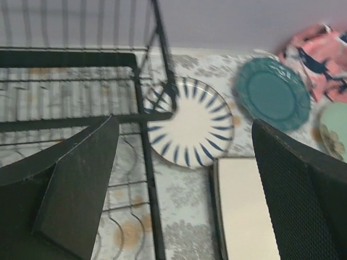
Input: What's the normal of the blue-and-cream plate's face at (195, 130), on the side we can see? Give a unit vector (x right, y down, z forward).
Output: [0.27, -0.33, -0.90]
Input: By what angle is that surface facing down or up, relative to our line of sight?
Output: Up by 21 deg
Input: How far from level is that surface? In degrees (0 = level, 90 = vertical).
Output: 1 deg
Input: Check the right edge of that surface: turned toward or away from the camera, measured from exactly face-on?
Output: Away from the camera
